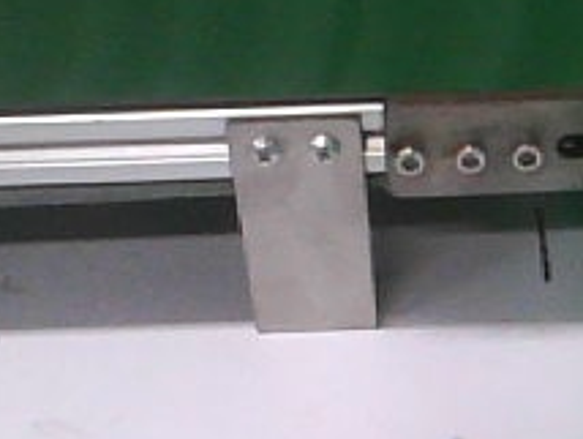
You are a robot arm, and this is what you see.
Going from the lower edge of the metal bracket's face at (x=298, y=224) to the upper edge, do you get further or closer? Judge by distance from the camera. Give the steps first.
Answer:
Normal (right, down, forward): (-0.07, 0.57, -0.82)
Result: Closer.
